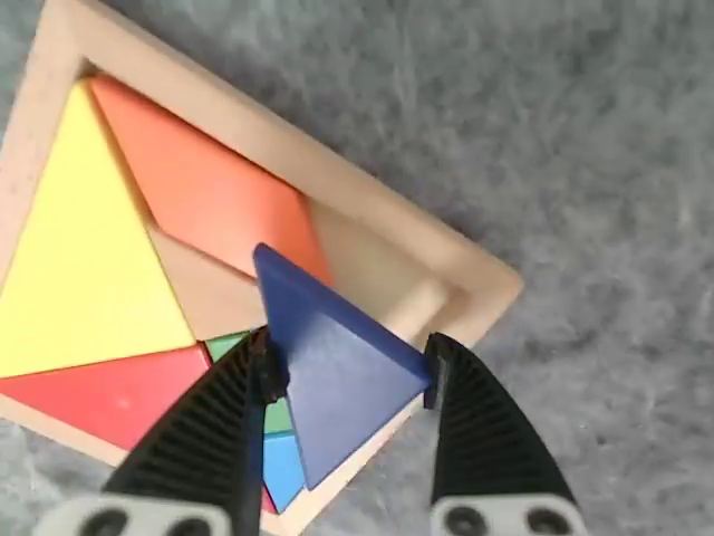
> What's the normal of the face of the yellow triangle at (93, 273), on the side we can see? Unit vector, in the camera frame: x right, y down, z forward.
(-0.09, 0.42, -0.90)
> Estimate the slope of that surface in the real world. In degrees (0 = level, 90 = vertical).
2°
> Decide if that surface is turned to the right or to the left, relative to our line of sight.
left
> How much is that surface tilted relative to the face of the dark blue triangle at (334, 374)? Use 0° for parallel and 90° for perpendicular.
11°
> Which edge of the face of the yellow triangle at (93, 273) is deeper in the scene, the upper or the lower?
lower
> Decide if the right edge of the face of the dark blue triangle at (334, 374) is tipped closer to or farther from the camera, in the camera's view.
closer
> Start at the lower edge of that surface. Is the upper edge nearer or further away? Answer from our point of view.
nearer
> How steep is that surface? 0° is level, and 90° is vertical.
13°
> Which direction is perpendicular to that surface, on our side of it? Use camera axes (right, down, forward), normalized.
(-0.27, 0.44, -0.86)
